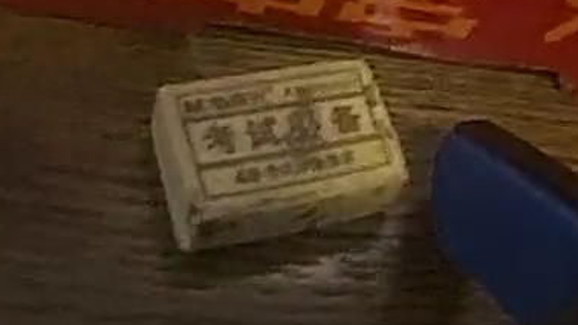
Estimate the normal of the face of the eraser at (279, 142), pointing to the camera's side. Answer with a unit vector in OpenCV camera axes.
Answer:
x=0.17, y=-0.47, z=-0.87
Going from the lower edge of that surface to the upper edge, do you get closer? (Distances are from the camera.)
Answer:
No.
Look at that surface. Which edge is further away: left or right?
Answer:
The right edge.
